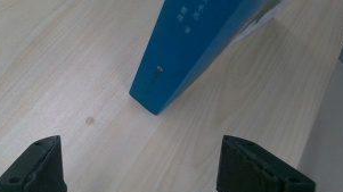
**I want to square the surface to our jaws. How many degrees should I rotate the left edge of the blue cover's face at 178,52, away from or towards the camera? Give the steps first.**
Normal (right, down, forward): [-0.52, 0.63, -0.58]
Line between the fingertips: [0.98, 0.02, 0.21]
Result: Turn it 38° towards the camera

